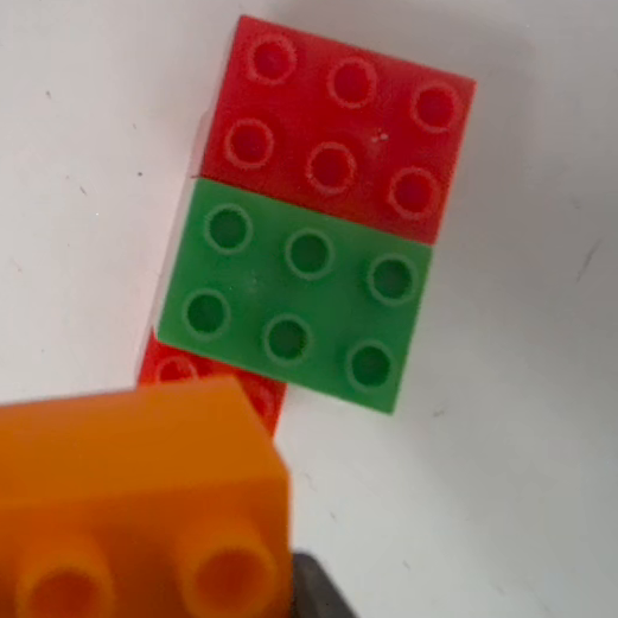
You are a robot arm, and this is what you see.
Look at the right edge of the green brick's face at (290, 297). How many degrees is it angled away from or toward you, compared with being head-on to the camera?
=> Away by 11°.
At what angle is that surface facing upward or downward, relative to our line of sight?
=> Down by 6°.
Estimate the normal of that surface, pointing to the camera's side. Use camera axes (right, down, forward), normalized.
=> (0.21, 0.12, -0.97)
